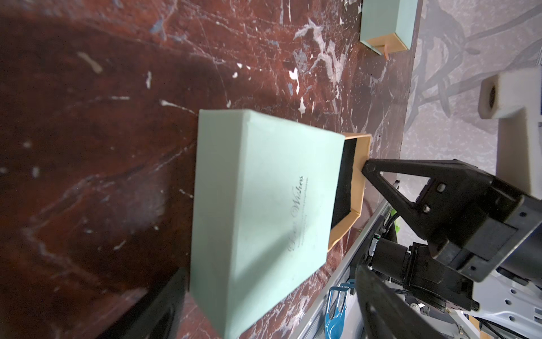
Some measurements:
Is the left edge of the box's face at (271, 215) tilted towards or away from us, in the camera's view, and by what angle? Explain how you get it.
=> Normal (right, down, forward): x=0.70, y=0.19, z=-0.69
Result: 49 degrees towards
